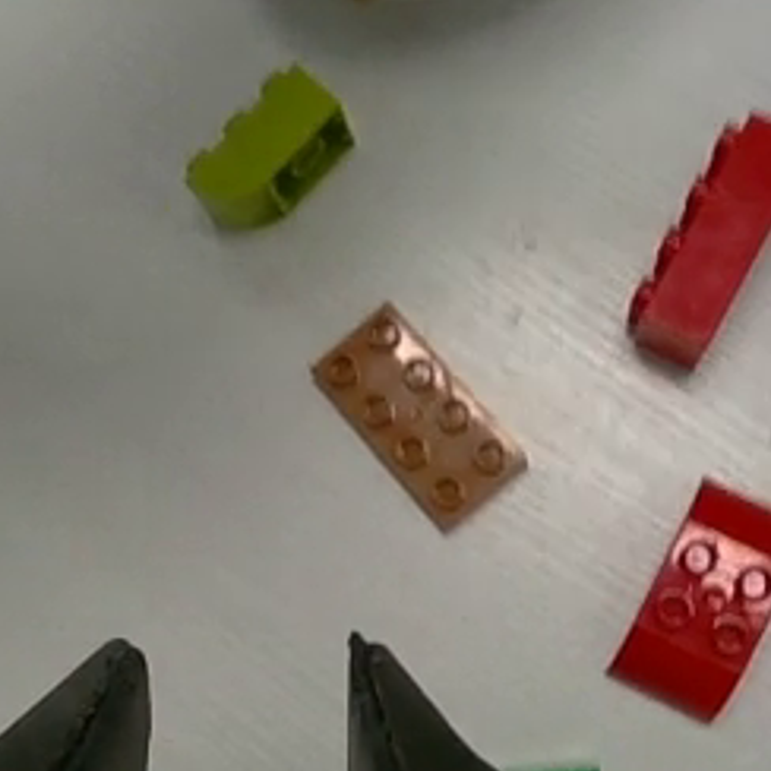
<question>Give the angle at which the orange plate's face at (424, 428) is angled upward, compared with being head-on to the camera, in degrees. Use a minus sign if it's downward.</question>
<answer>9</answer>
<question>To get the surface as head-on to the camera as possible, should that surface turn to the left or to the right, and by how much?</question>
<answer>turn it 8 deg to the right</answer>
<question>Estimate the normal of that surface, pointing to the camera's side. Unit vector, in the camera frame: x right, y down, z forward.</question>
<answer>[-0.18, -0.19, -0.97]</answer>
